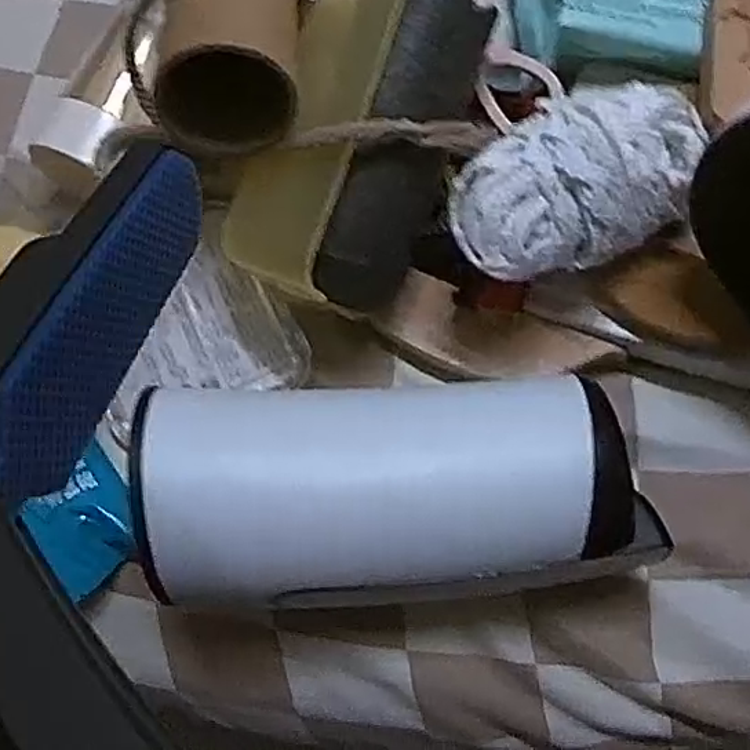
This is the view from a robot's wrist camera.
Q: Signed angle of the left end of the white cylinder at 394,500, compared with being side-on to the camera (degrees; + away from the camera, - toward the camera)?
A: 0
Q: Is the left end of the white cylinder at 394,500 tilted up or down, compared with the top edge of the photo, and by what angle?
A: down by 4 deg
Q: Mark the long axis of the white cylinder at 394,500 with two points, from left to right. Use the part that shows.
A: 128,498 and 658,465
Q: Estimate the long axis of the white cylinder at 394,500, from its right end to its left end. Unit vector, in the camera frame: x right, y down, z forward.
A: x=-1.00, y=0.08, z=0.01
